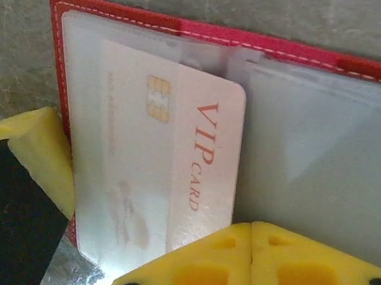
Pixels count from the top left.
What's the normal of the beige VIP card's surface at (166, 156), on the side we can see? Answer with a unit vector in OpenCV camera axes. x=-0.68, y=0.29, z=-0.67
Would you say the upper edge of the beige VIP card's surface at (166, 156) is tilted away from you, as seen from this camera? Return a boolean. False
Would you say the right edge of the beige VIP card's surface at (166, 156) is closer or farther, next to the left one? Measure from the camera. Closer.
